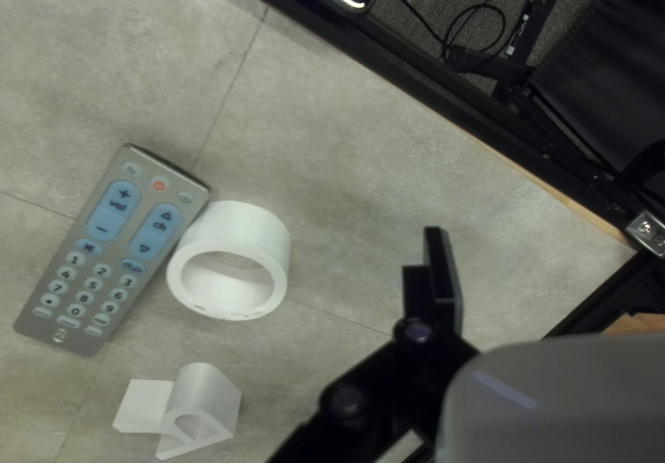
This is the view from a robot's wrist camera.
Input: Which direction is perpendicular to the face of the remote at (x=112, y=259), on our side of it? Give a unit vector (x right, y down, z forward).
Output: x=0.04, y=0.53, z=-0.85
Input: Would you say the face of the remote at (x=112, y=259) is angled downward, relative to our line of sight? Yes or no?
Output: Yes
